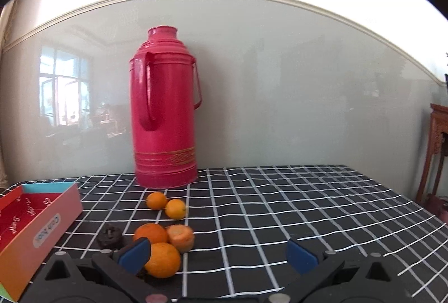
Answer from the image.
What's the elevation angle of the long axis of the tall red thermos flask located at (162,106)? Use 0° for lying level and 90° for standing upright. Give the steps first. Ends: lower (166,188); upper (164,25)
Axis, upper to lower (right, down, forward): [-0.03, 0.97, 0.23]
Up: [0.00, -0.98, -0.22]
Result: 88 deg.
